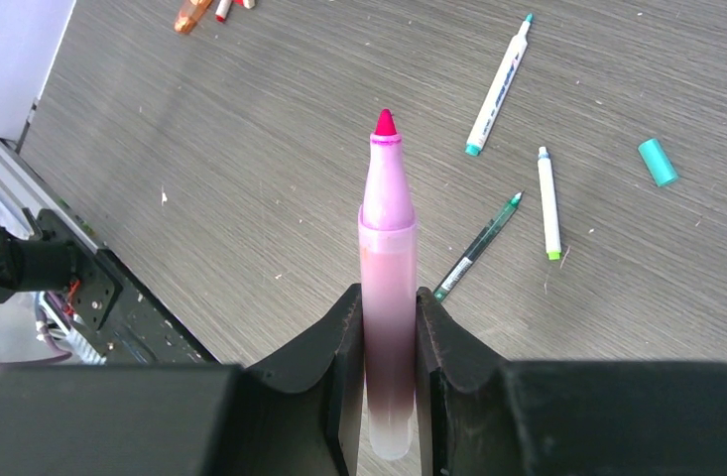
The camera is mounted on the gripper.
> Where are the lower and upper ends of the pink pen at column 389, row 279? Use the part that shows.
column 393, row 459 and column 384, row 109
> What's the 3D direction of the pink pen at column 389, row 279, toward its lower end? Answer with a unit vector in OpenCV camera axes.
x=0.04, y=0.93, z=0.37
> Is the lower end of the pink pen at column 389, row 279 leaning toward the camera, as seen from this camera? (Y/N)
N
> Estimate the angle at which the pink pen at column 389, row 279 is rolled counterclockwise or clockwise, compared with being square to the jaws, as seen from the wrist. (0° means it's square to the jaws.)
Counterclockwise by 1°
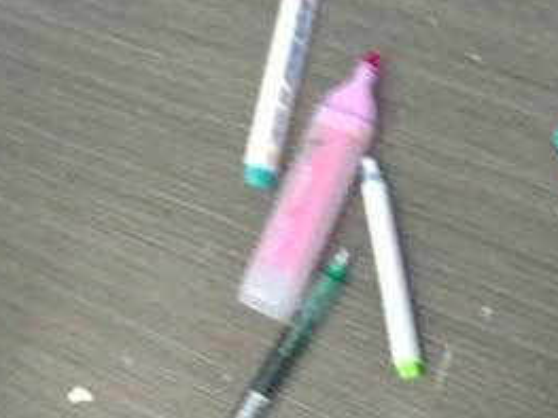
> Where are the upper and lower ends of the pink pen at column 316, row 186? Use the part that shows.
column 375, row 53 and column 261, row 312
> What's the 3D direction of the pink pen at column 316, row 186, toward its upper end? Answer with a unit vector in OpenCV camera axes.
x=0.41, y=-0.91, z=0.04
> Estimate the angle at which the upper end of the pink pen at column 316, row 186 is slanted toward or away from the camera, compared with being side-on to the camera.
Away from the camera by 5°
